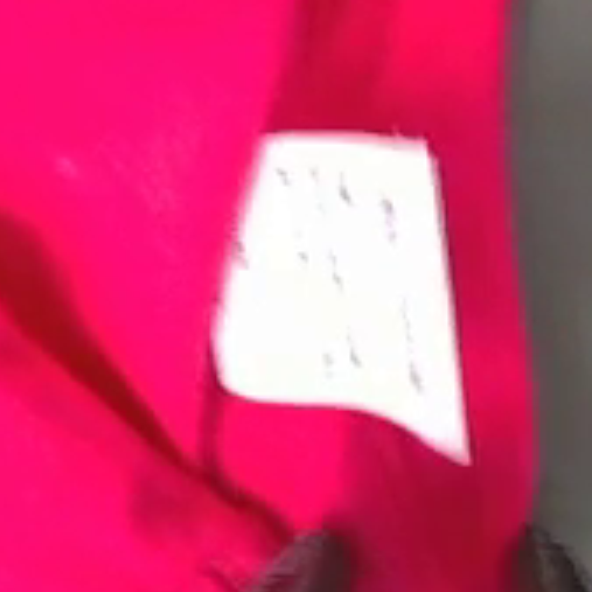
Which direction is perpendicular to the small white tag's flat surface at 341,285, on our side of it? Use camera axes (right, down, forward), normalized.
x=-0.15, y=0.42, z=-0.89
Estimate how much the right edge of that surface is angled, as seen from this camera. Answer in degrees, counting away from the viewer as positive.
-8
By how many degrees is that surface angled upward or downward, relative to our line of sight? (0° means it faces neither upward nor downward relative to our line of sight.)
25 deg down
